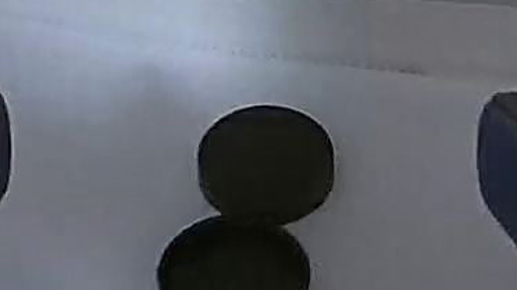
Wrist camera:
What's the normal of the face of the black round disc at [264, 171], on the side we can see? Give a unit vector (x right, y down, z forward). (-0.04, -0.62, -0.79)
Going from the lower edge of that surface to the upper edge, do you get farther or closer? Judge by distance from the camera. Farther
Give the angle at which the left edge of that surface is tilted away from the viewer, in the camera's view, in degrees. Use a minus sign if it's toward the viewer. 3
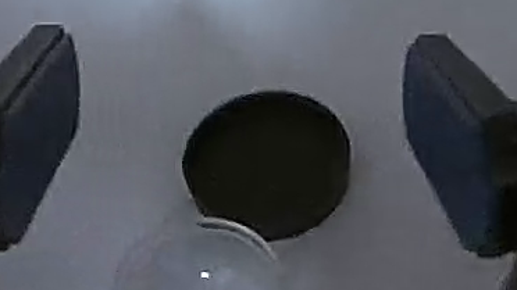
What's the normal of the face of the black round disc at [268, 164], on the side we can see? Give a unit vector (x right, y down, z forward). (-0.22, -0.44, -0.87)
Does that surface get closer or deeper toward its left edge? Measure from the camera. Deeper
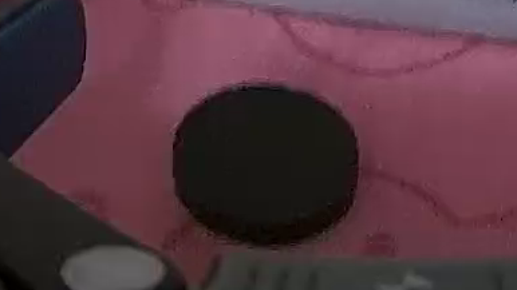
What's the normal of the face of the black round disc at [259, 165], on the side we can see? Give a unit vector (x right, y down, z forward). (-0.04, -0.67, -0.74)
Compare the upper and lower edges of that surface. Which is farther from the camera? Upper
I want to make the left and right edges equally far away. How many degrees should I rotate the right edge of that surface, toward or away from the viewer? Turn it away from the viewer by 3 degrees
